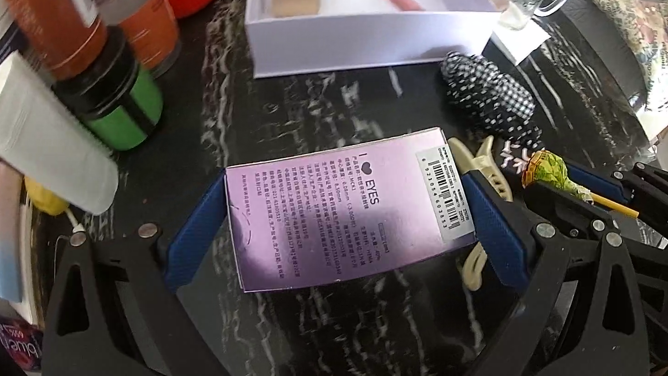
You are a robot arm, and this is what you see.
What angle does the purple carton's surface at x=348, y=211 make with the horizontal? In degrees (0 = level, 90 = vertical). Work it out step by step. Normal (right, down, forward): (0.00, -0.18, -0.98)
Up: (0.03, -0.29, -0.96)
Result: 7 degrees
